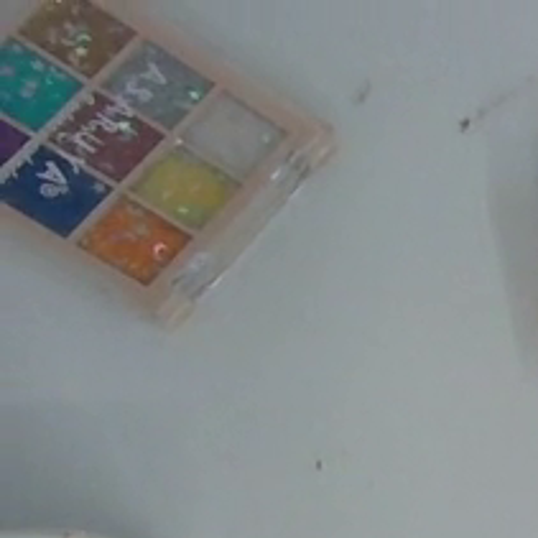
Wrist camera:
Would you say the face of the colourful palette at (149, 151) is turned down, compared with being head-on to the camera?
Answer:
No
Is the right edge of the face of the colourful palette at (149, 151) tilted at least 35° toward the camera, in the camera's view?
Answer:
No
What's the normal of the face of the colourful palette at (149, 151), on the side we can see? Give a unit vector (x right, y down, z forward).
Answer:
(-0.17, -0.36, -0.92)
